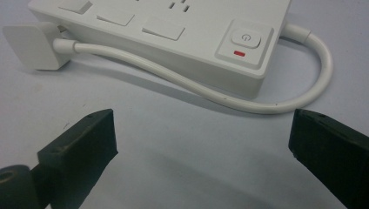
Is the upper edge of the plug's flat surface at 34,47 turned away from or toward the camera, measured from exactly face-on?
toward
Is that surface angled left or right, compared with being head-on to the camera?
left
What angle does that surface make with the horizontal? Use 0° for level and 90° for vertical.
65°
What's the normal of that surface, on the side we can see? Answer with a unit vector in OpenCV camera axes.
(-0.12, 0.61, -0.79)
